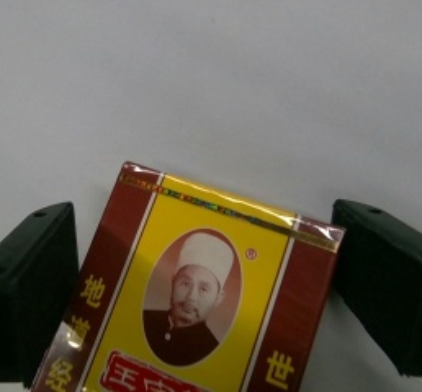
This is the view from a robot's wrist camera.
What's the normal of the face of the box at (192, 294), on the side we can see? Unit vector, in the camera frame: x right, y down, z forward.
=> x=-0.07, y=-0.20, z=-0.98
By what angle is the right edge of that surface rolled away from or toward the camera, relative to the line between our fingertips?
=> 10 degrees toward
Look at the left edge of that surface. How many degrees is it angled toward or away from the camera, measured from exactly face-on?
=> 7 degrees away
